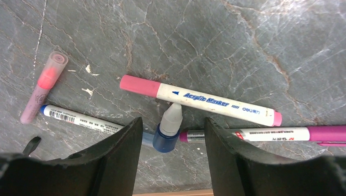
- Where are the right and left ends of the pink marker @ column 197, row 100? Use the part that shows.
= column 281, row 120 and column 120, row 81
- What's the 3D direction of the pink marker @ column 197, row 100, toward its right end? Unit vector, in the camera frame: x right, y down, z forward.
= [0.97, 0.23, -0.11]
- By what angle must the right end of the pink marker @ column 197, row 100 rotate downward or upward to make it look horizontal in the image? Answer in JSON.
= {"turn": "up", "degrees": 13}
